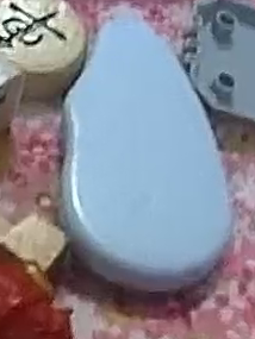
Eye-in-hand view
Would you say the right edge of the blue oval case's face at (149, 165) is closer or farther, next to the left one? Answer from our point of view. Farther.
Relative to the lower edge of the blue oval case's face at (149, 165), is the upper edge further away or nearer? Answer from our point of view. Further away.
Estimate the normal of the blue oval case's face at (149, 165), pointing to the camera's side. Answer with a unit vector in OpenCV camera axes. (0.25, -0.57, -0.78)
